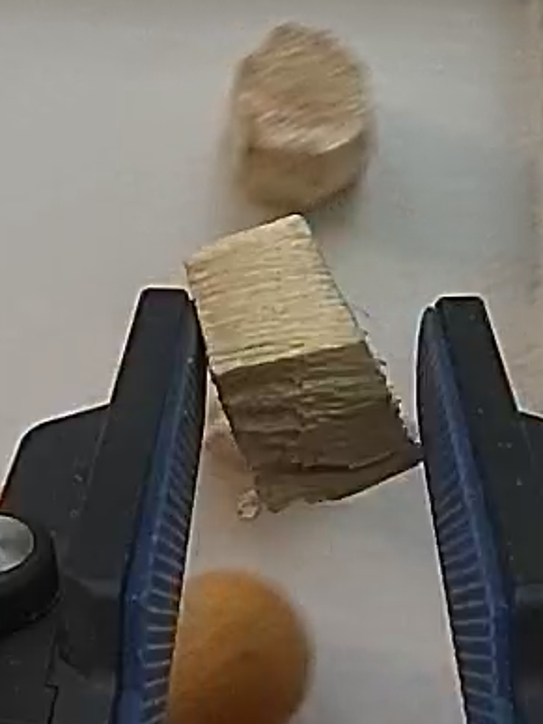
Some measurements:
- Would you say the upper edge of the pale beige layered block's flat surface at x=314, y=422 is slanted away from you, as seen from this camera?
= No.
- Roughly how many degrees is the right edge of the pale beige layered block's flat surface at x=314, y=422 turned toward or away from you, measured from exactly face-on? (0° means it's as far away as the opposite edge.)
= 4 deg away from me.
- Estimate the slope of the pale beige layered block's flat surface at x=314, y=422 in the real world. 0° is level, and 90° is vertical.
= 56 deg.
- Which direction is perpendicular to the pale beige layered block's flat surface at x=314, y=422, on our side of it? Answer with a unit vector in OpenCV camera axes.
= x=0.01, y=0.64, z=-0.77
